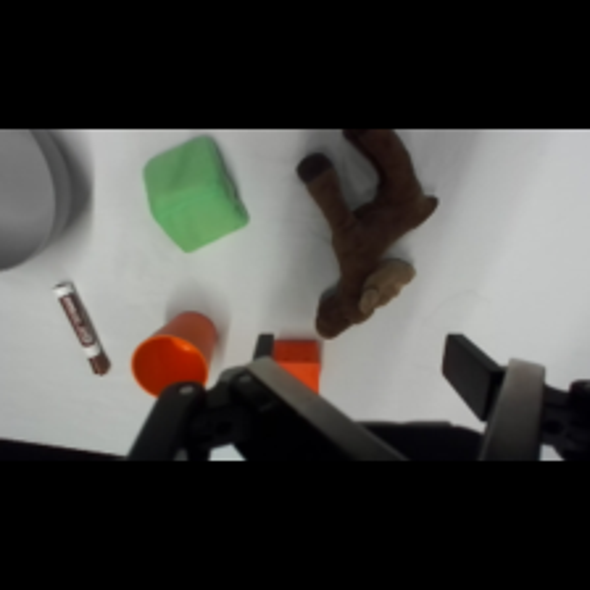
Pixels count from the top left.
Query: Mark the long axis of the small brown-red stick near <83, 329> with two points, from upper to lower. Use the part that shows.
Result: <60, 282> and <105, 373>
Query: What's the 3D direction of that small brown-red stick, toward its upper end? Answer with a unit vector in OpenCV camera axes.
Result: (-0.14, -0.90, -0.41)
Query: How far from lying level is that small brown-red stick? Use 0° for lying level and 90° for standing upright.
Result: 4 deg
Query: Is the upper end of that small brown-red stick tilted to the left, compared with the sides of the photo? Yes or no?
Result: Yes
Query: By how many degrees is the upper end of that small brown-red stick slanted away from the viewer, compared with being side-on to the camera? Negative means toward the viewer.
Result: -20
